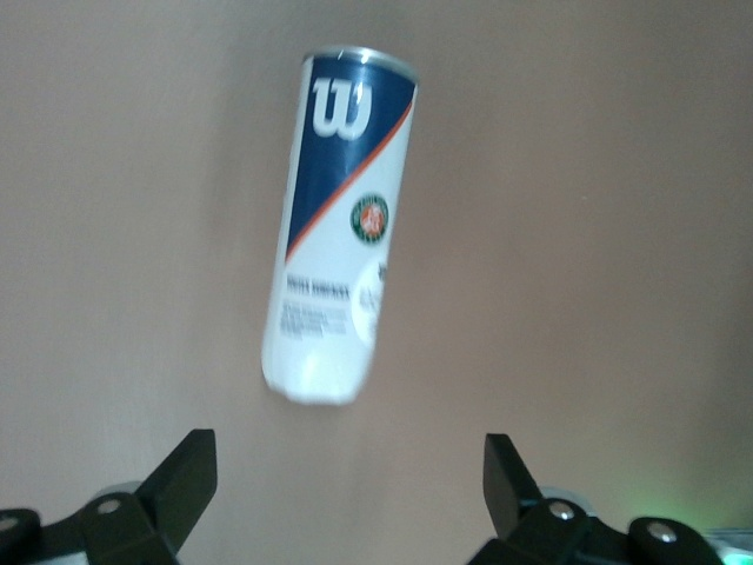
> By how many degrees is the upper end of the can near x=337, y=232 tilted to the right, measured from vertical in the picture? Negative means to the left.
10
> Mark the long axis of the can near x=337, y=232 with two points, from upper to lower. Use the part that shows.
x=371, y=49 and x=307, y=403
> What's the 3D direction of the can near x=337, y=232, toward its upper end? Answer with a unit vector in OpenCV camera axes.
[0.19, -0.97, -0.12]
